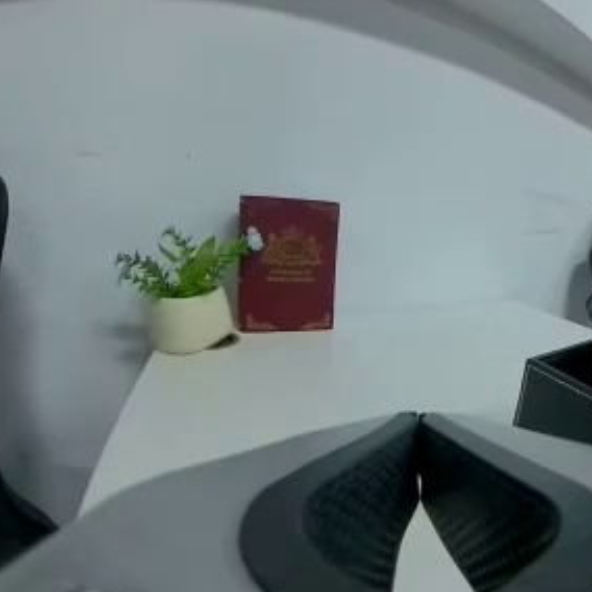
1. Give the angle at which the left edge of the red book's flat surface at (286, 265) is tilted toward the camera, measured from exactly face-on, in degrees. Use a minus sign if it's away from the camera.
1
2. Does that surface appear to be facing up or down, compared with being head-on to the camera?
Down.
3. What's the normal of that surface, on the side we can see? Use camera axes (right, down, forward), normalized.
[0.05, 0.24, -0.97]
